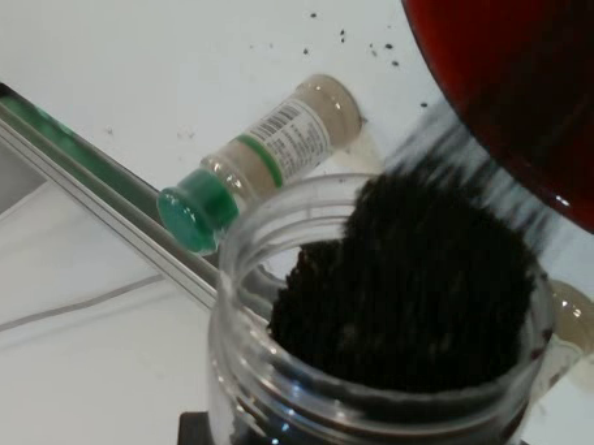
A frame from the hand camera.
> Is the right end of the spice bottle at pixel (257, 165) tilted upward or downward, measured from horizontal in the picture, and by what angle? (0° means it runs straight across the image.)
39° up.
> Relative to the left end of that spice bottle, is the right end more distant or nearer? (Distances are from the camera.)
More distant.
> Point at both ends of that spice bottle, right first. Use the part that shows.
(348, 92) and (172, 234)
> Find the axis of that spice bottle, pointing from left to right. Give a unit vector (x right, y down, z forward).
[0.67, -0.57, 0.47]
